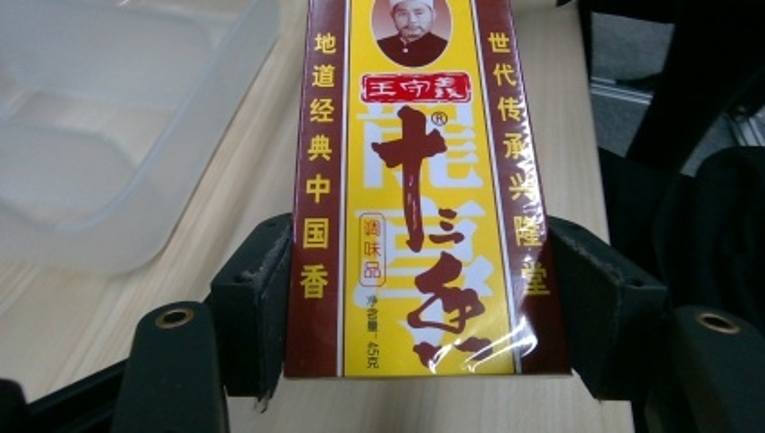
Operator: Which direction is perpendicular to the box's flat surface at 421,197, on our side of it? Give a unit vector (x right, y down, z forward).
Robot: (0.00, -0.37, -0.93)
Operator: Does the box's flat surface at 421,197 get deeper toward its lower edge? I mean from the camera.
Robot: no
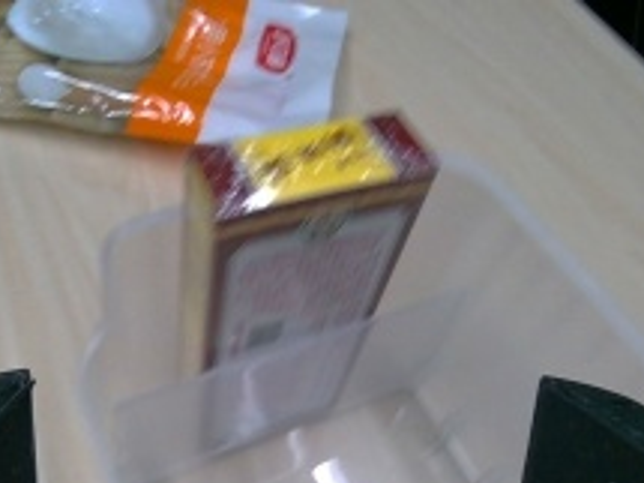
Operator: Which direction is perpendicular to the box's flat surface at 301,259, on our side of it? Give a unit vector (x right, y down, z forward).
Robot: (0.42, 0.71, -0.57)
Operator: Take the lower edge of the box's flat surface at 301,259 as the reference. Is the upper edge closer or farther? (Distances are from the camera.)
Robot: closer
